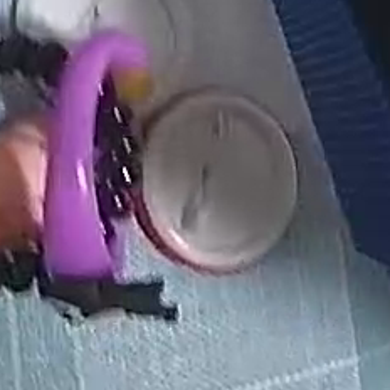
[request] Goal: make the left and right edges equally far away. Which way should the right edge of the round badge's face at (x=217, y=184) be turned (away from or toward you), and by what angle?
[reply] Turn it 36° toward me
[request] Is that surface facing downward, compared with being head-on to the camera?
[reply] No
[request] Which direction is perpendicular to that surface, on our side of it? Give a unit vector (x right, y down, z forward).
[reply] x=0.56, y=-0.12, z=-0.82
